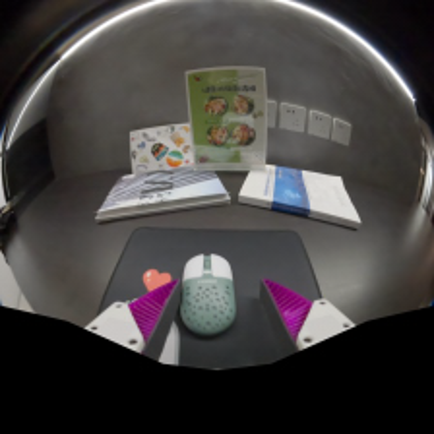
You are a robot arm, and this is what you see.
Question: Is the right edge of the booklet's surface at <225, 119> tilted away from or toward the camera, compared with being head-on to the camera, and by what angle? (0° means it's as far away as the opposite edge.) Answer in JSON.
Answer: {"direction": "toward", "degrees": 4}

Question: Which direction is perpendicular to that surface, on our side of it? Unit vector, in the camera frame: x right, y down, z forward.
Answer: x=-0.12, y=0.60, z=-0.79

